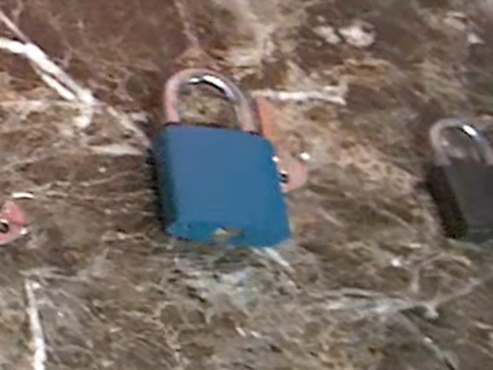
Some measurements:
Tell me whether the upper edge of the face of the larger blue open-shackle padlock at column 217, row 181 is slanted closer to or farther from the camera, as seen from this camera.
farther from the camera
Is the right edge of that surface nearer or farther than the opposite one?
farther
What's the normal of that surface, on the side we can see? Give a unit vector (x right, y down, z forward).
(0.54, -0.45, -0.72)
